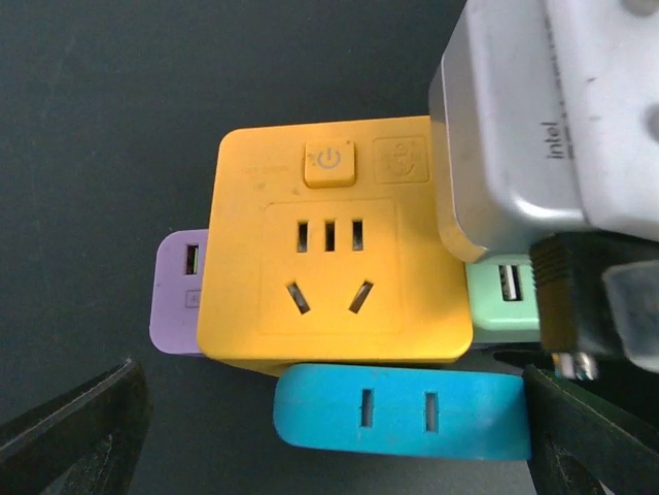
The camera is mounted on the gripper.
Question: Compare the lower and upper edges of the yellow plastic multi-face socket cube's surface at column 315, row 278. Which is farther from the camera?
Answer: upper

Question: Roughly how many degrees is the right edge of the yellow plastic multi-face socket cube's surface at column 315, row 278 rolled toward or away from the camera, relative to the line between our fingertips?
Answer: toward by 7 degrees

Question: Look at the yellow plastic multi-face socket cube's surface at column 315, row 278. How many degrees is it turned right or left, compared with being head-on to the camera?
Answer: left by 10 degrees

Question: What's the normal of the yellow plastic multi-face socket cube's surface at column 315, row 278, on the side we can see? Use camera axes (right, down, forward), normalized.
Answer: x=-0.13, y=-0.31, z=-0.94

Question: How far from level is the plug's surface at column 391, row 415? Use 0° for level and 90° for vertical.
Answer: 5 degrees

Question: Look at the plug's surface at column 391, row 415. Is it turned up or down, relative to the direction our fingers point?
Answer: up

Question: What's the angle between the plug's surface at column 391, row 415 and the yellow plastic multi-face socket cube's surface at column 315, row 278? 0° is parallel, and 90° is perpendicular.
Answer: 6 degrees

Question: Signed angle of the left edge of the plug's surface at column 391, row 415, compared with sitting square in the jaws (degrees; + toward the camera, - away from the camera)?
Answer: -1

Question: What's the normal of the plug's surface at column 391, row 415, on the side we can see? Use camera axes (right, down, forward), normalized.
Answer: x=-0.03, y=-0.26, z=-0.97

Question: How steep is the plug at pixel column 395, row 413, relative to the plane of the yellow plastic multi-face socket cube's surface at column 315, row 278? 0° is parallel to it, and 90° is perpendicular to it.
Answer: 6 degrees

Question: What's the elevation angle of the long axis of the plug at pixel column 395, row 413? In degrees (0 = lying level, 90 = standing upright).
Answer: 5 degrees

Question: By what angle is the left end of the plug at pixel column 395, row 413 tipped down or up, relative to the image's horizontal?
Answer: up by 3 degrees

